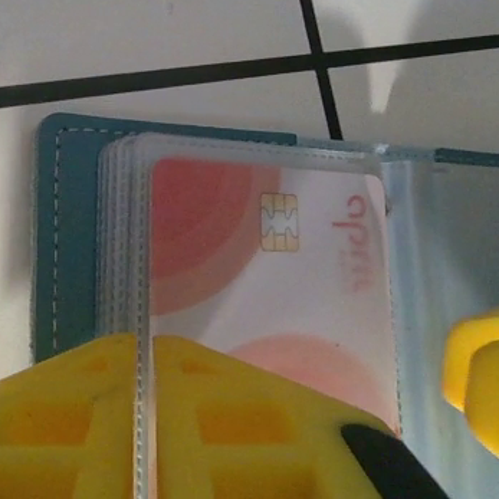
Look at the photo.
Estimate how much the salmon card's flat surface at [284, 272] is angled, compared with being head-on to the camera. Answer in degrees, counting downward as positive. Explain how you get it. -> Normal (right, down, forward): [0.55, 0.01, -0.84]
Result: 3
